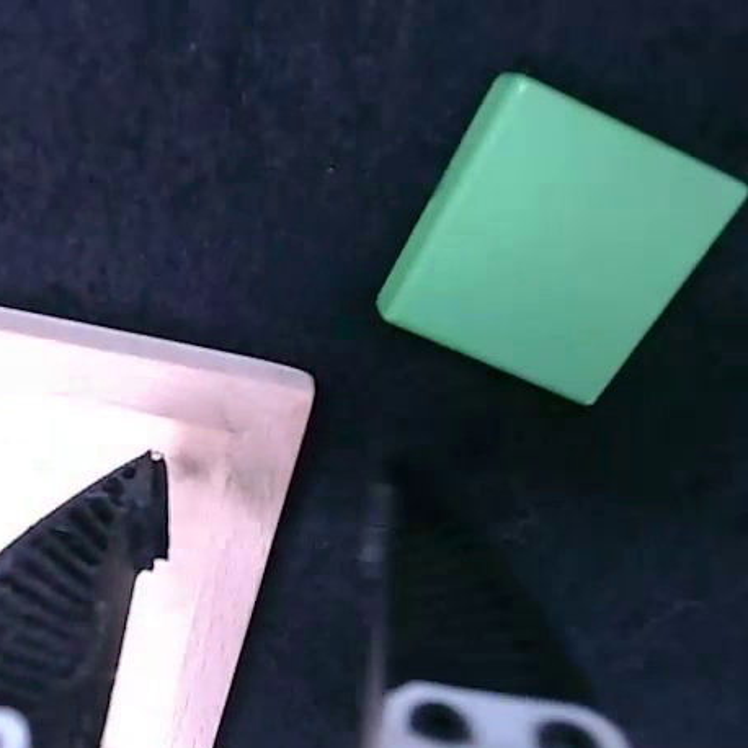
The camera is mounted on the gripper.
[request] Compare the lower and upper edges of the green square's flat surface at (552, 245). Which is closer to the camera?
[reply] upper
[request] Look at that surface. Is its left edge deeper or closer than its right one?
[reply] closer
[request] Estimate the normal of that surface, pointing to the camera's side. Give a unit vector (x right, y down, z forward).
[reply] x=0.13, y=0.41, z=-0.90
